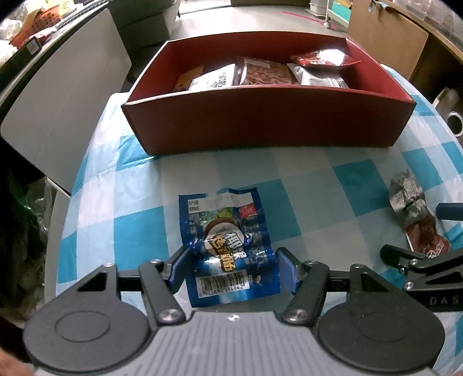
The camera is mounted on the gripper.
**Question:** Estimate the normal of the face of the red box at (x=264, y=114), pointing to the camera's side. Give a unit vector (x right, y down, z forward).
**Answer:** [0.02, 0.85, -0.53]

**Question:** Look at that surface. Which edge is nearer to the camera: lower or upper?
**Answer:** the upper edge

